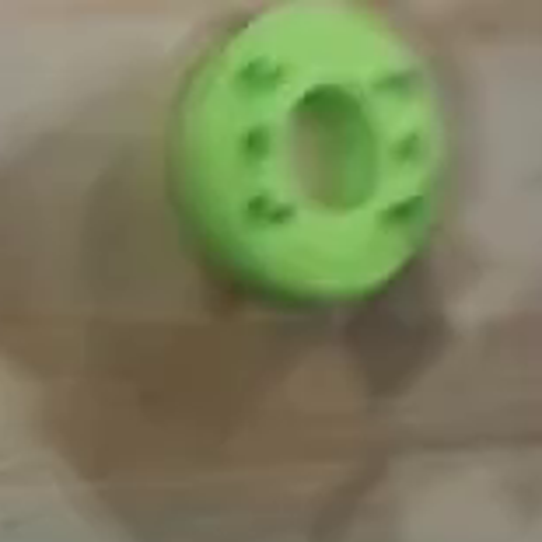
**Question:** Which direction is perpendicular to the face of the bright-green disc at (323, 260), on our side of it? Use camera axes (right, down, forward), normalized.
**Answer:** x=0.63, y=-0.21, z=-0.75

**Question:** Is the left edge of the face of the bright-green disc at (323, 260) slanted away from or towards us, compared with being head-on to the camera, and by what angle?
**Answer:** 42° towards us.

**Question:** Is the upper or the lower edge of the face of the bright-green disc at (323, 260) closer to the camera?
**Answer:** The lower edge.

